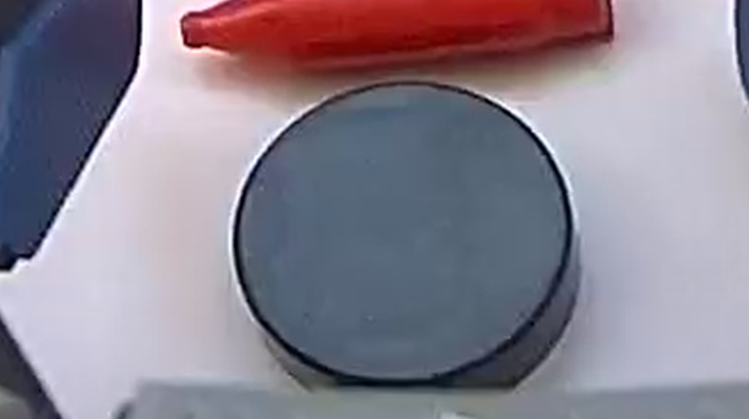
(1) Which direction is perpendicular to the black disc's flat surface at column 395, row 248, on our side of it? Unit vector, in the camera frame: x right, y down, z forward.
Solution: [-0.14, -0.36, -0.92]
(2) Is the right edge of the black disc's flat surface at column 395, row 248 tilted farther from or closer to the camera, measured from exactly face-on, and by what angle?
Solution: Closer by 8°.
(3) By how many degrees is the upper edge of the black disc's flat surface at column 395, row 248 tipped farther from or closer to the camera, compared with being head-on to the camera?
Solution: Farther by 20°.
